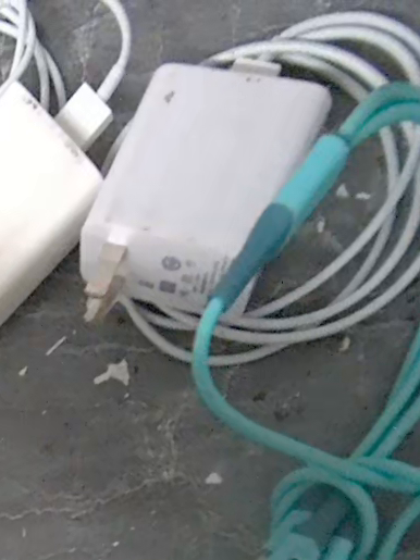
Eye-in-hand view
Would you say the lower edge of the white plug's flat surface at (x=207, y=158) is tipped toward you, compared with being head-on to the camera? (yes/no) Yes.
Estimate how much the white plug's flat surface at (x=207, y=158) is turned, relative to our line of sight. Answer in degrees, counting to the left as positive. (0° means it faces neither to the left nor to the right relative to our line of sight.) -4
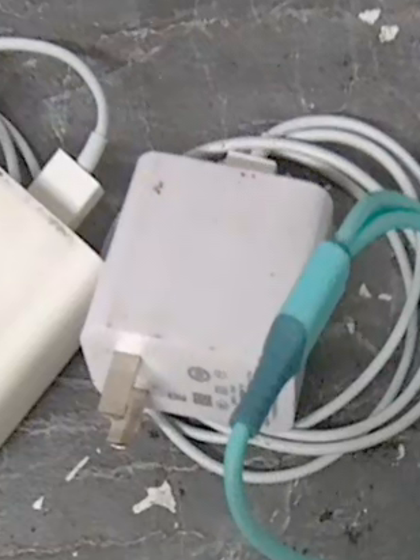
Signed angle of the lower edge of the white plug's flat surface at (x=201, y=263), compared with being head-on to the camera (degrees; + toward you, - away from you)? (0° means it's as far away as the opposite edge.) 38
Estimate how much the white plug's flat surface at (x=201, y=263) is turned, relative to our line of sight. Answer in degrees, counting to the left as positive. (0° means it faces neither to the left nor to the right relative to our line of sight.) 5
